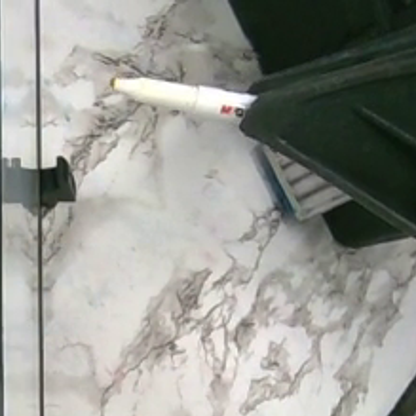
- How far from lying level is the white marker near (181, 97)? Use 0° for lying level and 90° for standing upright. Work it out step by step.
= Ends: left (112, 84); right (251, 110)
Axis, right to left (right, down, forward): (-0.97, -0.22, -0.10)
Up: (0.73, -0.27, -0.63)
Result: 36 degrees
